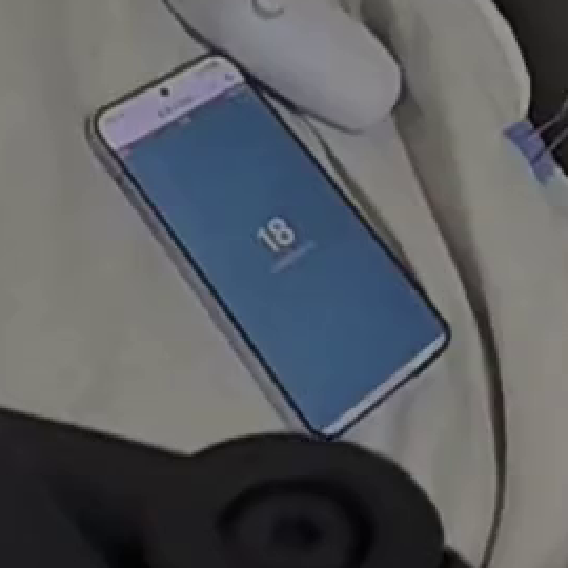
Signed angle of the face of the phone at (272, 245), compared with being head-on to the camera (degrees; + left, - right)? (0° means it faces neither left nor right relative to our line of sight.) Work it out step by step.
Normal (right, down, forward): [0.43, -0.46, -0.78]
Result: -28

